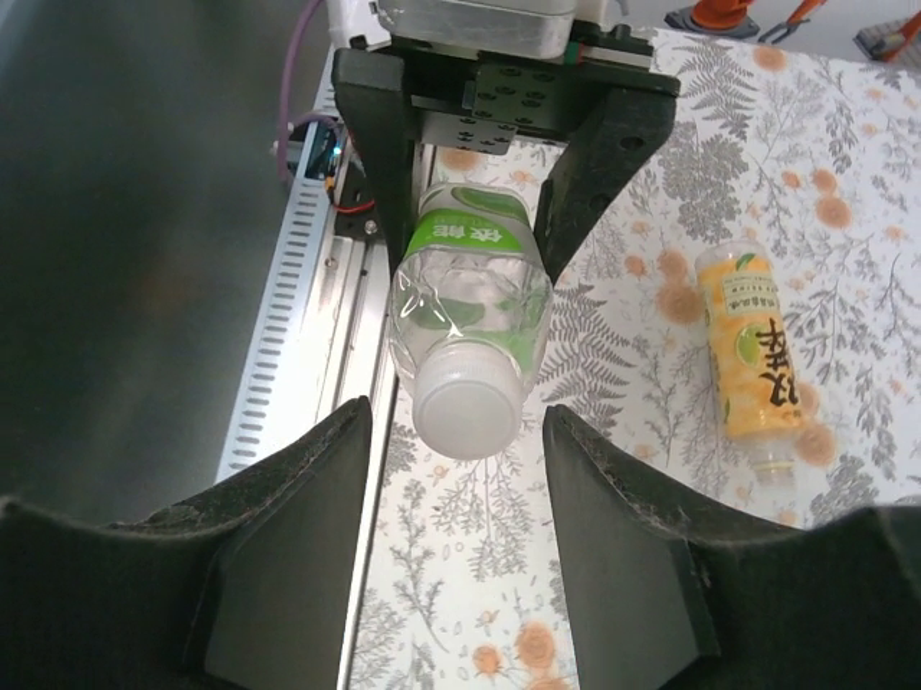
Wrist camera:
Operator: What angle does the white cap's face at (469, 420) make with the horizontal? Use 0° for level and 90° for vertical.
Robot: 48°
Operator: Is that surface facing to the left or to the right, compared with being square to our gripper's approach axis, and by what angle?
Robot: To the right by 4°
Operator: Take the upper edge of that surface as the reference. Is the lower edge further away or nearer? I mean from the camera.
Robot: Further away
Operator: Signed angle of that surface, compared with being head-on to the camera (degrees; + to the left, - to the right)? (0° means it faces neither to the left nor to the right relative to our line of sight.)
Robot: -5
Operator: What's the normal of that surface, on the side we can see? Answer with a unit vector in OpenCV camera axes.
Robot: (0.06, 0.47, -0.88)
